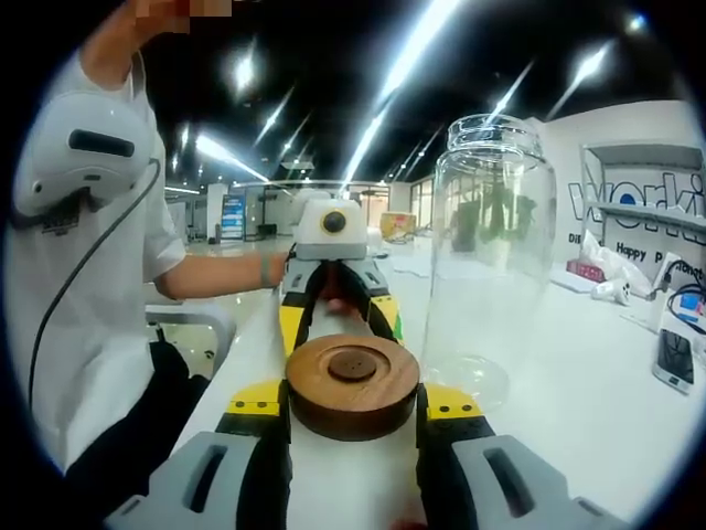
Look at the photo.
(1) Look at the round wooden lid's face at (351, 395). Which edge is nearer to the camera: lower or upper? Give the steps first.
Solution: Normal (right, down, forward): (0.03, -0.94, -0.33)
Result: the lower edge
